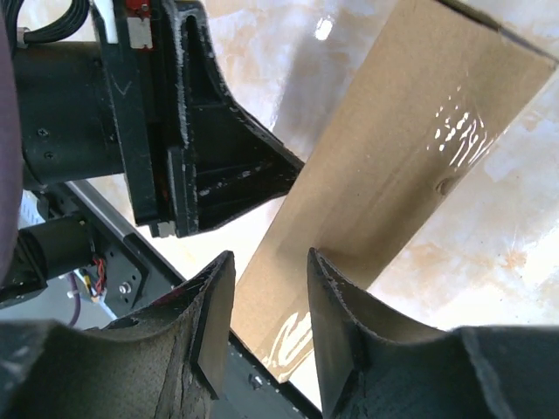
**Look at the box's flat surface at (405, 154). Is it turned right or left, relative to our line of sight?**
Left.

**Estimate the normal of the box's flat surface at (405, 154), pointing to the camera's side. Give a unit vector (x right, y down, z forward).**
[-0.53, 0.24, -0.81]

